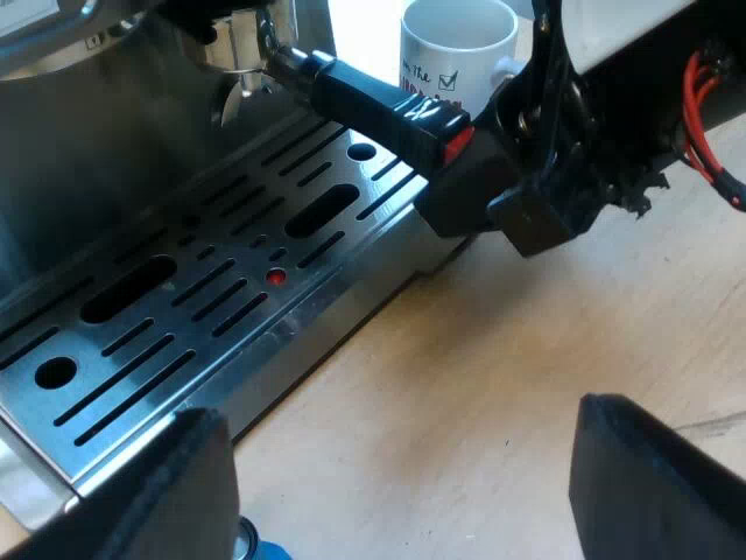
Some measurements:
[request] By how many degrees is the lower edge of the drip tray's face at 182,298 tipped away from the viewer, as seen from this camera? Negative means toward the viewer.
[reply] -42
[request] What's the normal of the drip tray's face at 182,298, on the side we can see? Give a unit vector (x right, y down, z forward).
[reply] x=0.00, y=-0.67, z=-0.74
